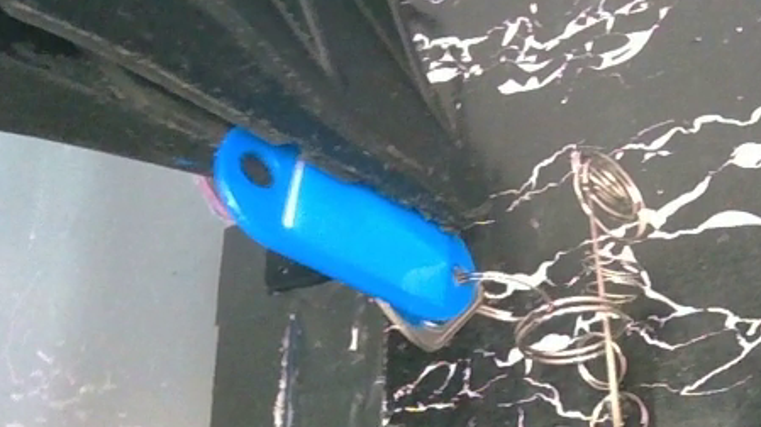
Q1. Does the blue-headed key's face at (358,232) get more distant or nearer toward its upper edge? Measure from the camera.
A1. more distant

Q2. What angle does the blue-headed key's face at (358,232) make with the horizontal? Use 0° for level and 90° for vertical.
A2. 74 degrees

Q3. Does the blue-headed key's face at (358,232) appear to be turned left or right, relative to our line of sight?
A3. right

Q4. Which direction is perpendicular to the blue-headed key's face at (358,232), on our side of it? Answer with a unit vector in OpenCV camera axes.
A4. x=0.58, y=-0.40, z=-0.71

